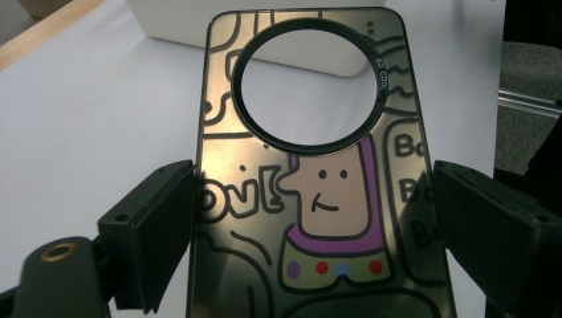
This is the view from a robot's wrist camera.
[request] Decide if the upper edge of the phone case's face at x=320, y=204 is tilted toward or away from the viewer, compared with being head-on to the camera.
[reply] away
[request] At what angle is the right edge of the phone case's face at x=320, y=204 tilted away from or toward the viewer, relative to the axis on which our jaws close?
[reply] toward by 2°
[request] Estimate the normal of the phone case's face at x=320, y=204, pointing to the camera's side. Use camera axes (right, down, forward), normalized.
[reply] x=-0.03, y=-0.32, z=-0.95
